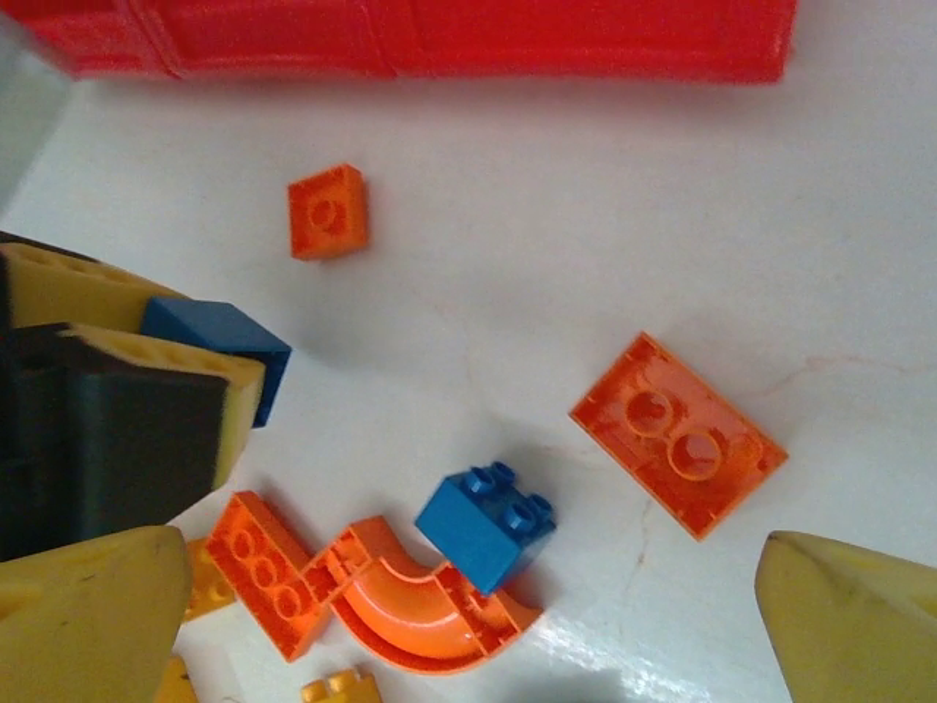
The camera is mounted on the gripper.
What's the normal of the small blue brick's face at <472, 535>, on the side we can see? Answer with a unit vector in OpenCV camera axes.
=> x=-0.46, y=-0.07, z=-0.88
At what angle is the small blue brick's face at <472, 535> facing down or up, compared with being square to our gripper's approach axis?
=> 31 degrees up.
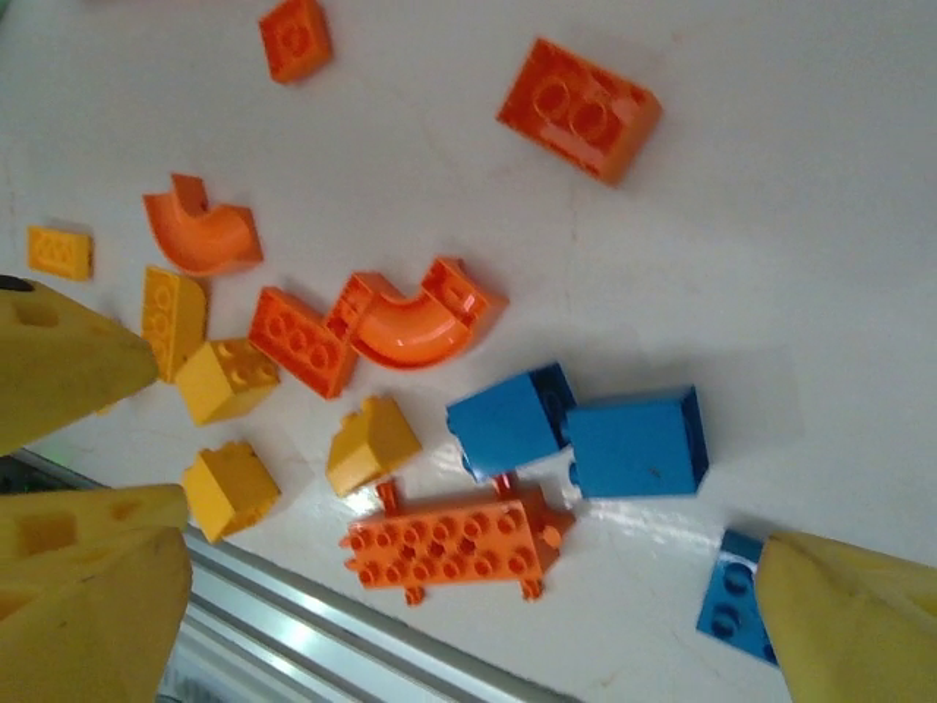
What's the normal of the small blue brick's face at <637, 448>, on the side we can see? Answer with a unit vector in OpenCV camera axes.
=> x=-0.50, y=0.09, z=-0.86
